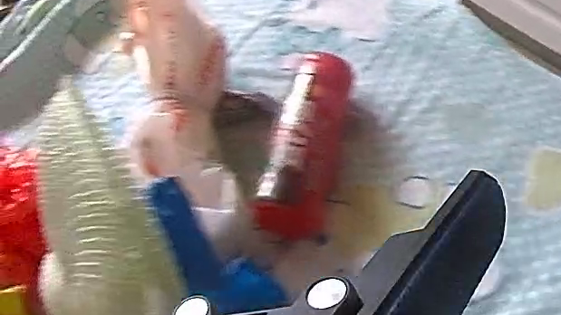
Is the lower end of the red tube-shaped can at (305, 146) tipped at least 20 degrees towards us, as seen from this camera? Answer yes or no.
yes
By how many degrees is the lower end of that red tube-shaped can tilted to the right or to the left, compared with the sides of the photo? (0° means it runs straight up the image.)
13 degrees to the left
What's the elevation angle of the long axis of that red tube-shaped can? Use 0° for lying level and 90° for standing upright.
3 degrees
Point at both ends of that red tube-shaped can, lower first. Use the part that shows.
(287, 239) and (331, 54)
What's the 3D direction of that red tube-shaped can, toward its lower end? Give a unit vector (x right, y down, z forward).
x=-0.26, y=0.80, z=-0.54
